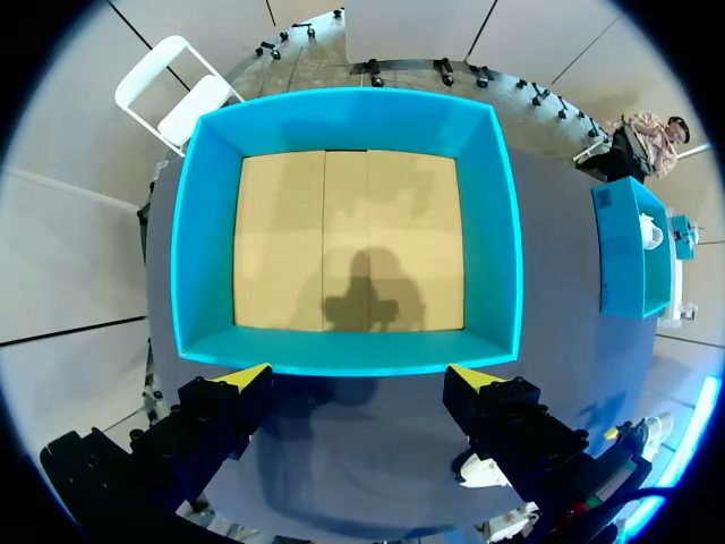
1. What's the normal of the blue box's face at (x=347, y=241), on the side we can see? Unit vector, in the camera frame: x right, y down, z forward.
(0.02, -0.02, -1.00)
